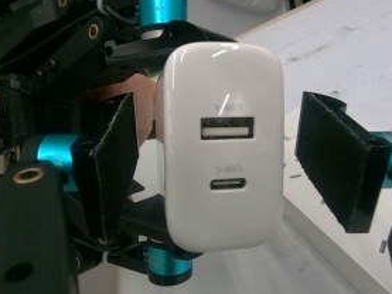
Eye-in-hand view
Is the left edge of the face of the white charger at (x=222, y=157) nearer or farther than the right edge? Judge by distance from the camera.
Nearer.
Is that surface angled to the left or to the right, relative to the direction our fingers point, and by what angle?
Right by 4 deg.
